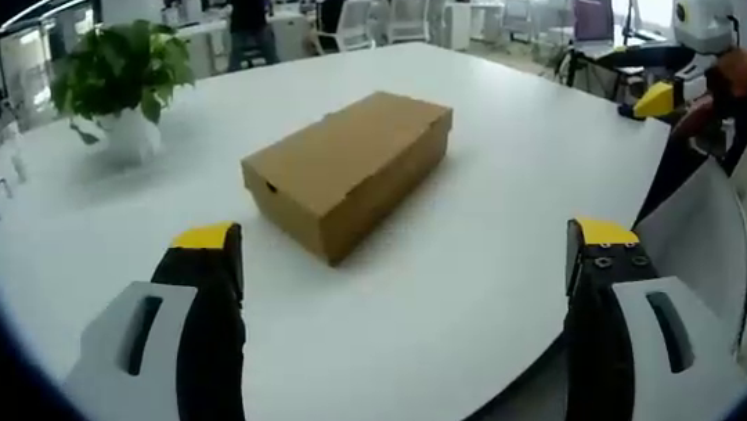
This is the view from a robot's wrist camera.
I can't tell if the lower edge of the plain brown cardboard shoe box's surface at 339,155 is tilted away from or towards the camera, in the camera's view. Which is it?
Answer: Towards
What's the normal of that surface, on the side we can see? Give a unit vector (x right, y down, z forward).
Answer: [-0.05, -0.72, -0.70]
